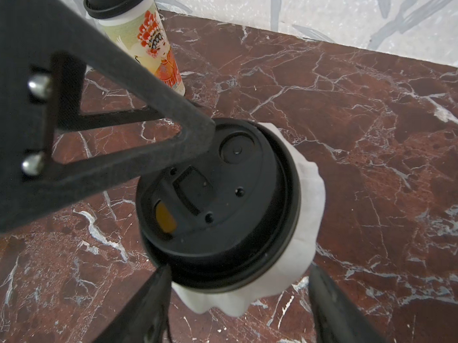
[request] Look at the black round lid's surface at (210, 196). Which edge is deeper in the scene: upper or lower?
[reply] upper
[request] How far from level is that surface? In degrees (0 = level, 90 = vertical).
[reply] 7 degrees
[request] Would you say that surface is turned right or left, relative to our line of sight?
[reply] left
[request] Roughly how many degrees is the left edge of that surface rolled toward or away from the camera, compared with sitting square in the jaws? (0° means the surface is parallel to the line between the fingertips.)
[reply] away by 16 degrees
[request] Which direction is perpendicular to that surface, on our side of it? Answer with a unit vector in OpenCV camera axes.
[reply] (-0.31, -0.45, -0.84)
